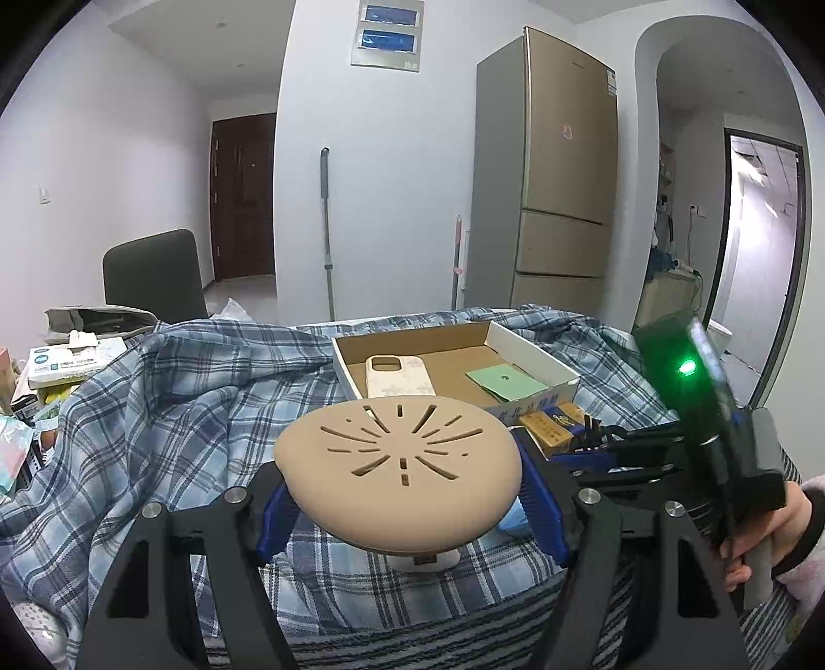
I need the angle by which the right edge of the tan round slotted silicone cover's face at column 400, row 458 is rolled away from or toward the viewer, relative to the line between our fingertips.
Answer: 1 degree toward
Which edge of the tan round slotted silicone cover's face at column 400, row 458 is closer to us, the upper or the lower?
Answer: Lower
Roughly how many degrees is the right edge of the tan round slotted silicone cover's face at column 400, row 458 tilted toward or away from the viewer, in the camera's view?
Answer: 2 degrees toward
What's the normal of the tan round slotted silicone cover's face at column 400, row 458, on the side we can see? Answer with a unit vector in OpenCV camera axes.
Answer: x=0.00, y=-0.95, z=-0.31
